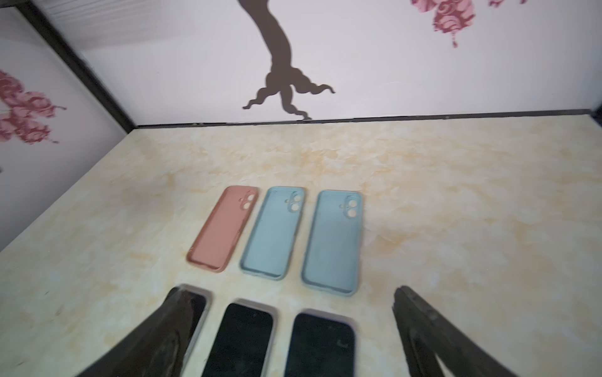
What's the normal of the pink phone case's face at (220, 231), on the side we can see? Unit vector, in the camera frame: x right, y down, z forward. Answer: [-0.18, -0.63, -0.75]
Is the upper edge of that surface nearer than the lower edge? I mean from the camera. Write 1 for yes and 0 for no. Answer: 0
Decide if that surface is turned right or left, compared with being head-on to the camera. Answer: left
